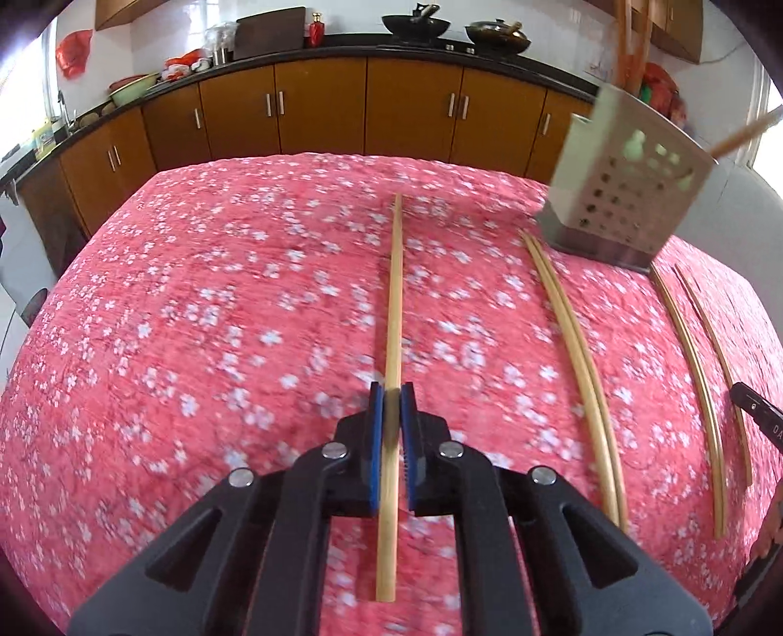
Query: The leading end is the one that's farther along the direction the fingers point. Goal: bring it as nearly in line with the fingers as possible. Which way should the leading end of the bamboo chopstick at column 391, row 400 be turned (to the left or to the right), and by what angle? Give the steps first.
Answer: Ends: upper column 398, row 193; lower column 384, row 602
Axis, lower to upper (right, down, forward): x=0.03, y=-0.78, z=0.62
Fingers: x=-0.01, y=-0.26, z=0.97
Result: turn it left by 3 deg
